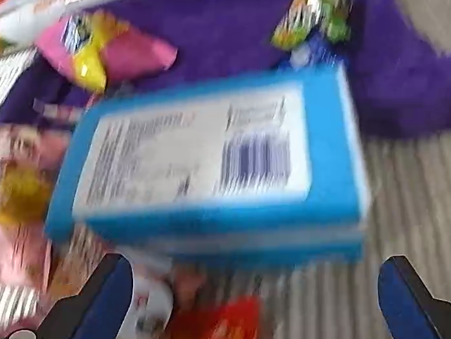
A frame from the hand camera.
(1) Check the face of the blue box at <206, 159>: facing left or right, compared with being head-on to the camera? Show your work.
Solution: Normal (right, down, forward): (-0.25, -0.57, -0.78)
Result: Left
